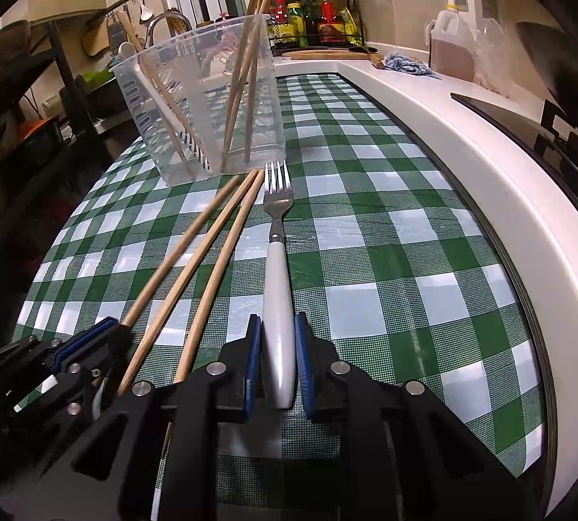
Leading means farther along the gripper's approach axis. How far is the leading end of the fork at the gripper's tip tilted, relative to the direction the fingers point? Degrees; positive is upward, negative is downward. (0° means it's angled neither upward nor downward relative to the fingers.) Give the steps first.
Ends: upper (x=277, y=161); lower (x=278, y=408)
Axis, lower to upper (right, down, forward): [-0.03, -0.75, 0.67]
Fingers: [-0.05, -0.25, 0.97]
Result: 34
